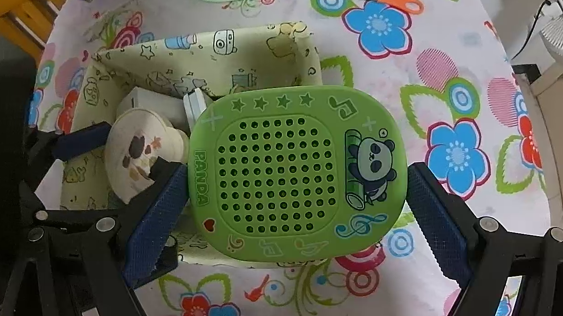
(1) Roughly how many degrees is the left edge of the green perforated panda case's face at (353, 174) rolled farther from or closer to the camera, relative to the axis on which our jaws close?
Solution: 2° farther from the camera
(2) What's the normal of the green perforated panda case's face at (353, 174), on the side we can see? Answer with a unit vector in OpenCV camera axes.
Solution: [-0.08, -0.04, -1.00]
